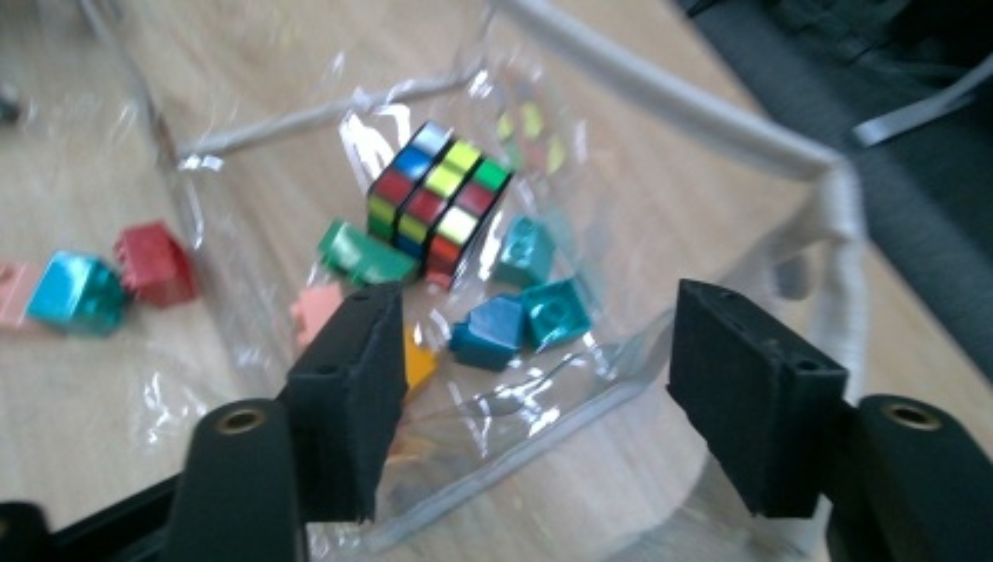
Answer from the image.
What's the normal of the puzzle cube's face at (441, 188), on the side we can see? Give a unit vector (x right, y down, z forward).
[0.22, -0.38, -0.90]
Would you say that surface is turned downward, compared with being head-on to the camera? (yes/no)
No.
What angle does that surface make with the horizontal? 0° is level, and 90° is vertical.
1°.
